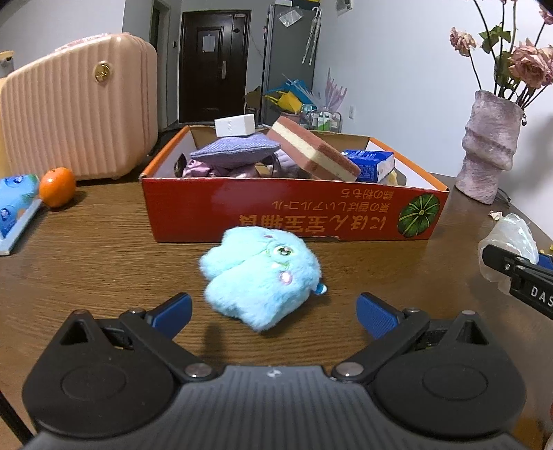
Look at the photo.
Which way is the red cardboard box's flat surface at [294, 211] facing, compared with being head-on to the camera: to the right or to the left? right
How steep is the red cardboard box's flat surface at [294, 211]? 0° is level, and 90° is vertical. 87°
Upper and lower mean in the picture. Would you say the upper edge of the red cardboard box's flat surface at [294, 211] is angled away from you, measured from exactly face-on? no
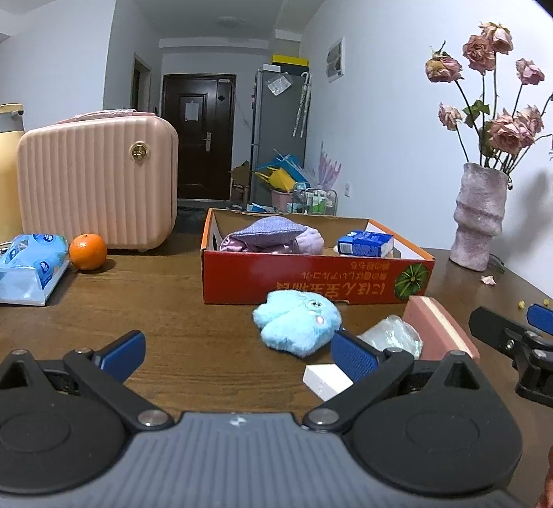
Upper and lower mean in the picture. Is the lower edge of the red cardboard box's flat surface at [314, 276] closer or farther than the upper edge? farther
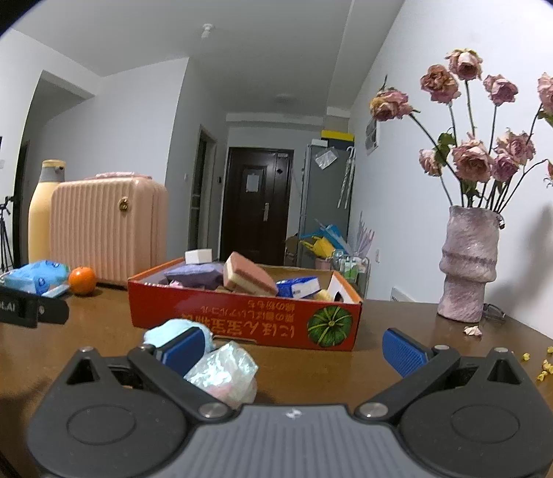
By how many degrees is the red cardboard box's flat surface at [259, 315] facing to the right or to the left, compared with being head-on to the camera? left by 7°
